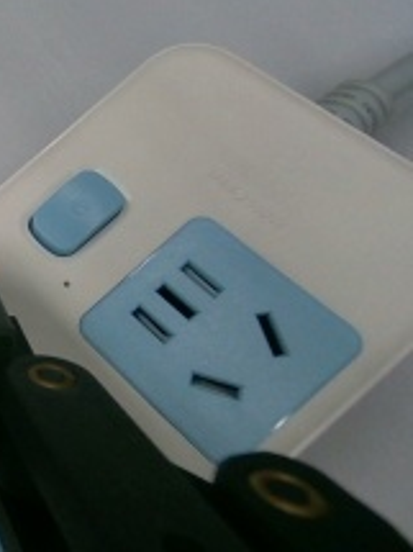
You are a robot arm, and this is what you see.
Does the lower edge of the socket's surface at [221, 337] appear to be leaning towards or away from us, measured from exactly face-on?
towards us

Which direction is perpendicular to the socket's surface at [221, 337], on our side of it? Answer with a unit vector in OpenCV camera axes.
[0.29, -0.29, -0.91]

